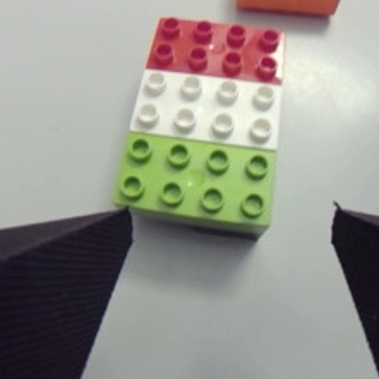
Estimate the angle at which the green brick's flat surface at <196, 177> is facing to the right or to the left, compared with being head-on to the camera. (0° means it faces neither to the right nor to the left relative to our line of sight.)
1 degree to the left.
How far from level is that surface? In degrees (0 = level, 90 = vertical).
2 degrees.
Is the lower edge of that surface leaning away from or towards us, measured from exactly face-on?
Towards us.
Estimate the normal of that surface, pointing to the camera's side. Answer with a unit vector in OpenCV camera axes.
(-0.03, -0.23, -0.97)
